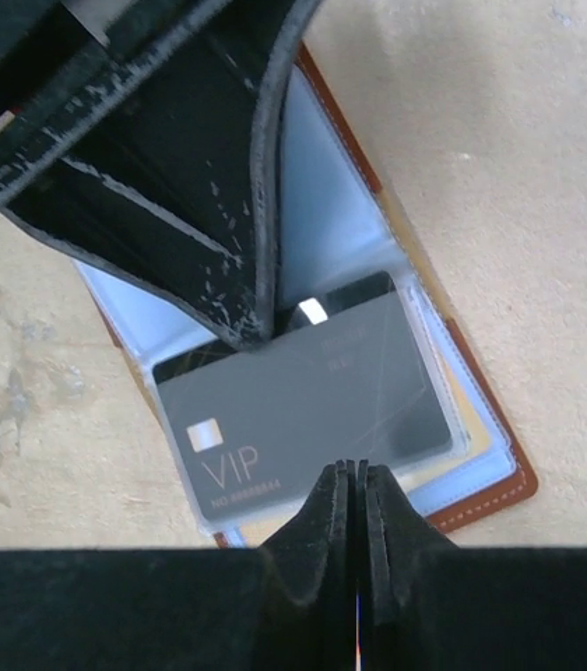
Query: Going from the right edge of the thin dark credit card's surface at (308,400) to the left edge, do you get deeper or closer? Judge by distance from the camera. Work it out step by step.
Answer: Normal (right, down, forward): x=-0.30, y=0.02, z=-0.95
Result: deeper
